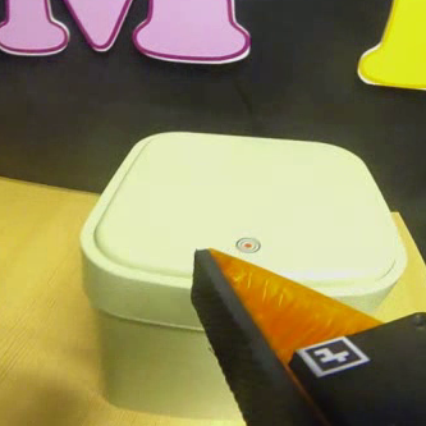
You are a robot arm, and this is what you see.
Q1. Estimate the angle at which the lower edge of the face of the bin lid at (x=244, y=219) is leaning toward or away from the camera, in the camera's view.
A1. toward by 50 degrees

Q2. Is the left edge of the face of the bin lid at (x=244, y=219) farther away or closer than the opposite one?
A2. closer

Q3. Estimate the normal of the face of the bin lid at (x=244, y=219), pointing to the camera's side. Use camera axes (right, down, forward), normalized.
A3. [0.11, -0.77, -0.63]

